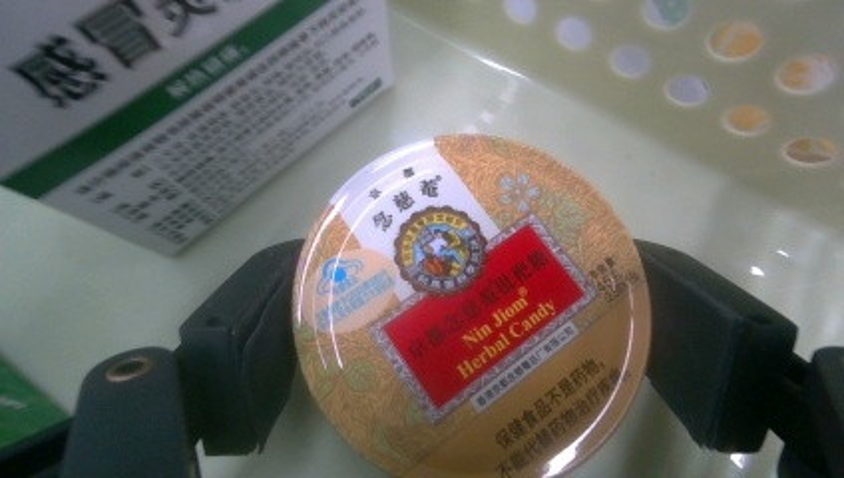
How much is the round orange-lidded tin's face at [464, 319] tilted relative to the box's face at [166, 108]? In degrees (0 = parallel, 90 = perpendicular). 87°.
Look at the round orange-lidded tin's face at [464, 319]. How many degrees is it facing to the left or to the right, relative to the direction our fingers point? 3° right.
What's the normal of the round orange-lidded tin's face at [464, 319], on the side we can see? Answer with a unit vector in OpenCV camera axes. [0.05, -0.26, -0.96]
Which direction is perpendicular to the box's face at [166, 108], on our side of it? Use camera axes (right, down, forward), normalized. [0.68, 0.71, -0.21]
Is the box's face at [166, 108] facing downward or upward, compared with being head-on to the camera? Down.
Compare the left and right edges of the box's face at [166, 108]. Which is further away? Right.
